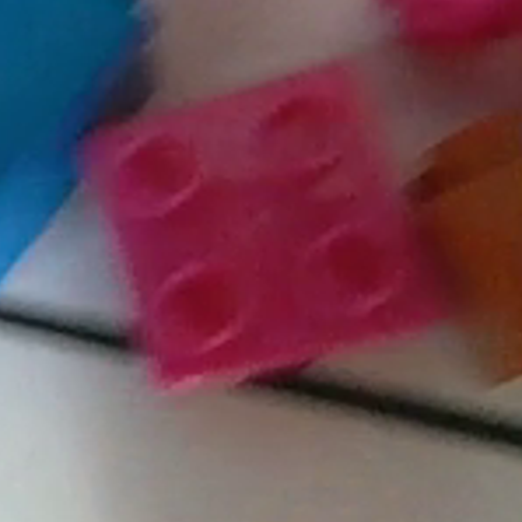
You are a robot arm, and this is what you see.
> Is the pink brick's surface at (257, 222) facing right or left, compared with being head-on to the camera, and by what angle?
Right by 1°
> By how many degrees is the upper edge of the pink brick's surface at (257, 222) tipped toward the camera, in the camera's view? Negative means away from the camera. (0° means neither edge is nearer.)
-12
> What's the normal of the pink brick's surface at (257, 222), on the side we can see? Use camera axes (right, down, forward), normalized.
[0.02, -0.18, -0.98]
